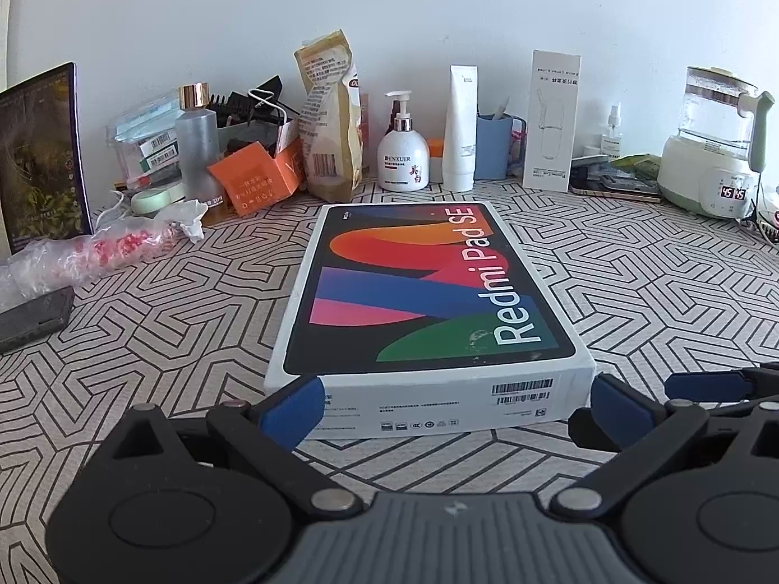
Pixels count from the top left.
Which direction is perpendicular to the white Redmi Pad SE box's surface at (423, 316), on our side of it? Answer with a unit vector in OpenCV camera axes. x=-0.04, y=-0.85, z=-0.52
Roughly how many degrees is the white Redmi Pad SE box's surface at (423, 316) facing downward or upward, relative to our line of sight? 55° upward.
